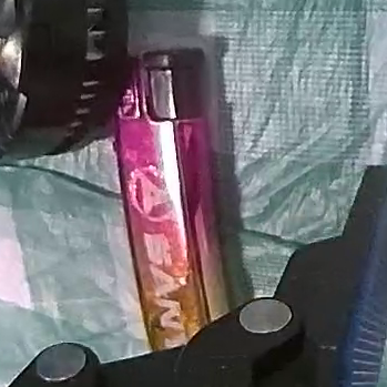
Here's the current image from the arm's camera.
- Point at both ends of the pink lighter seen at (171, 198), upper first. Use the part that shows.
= (166, 48) and (188, 347)
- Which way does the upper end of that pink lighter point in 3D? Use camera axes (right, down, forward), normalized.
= (-0.04, -0.97, -0.23)
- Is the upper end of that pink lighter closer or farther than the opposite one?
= closer
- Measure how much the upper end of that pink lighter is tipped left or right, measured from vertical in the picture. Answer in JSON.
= {"direction": "left", "degrees": 4}
